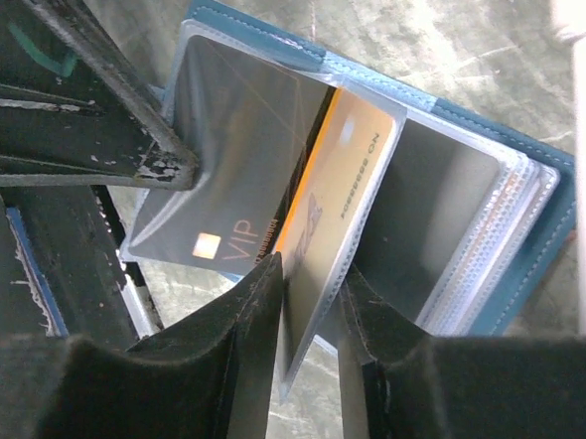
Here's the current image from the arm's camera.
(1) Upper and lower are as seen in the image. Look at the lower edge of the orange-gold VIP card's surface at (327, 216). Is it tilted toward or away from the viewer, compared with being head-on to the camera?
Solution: Toward
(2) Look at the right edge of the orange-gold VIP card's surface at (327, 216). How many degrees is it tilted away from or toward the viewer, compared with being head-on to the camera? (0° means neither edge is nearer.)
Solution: 67° toward
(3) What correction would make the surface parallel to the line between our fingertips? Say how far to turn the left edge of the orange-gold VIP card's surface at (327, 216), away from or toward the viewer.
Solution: Turn it 64° toward the viewer
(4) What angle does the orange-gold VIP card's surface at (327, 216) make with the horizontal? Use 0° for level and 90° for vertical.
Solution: 53°
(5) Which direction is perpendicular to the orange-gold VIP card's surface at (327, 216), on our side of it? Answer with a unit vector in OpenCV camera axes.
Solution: x=-0.93, y=-0.22, z=-0.31
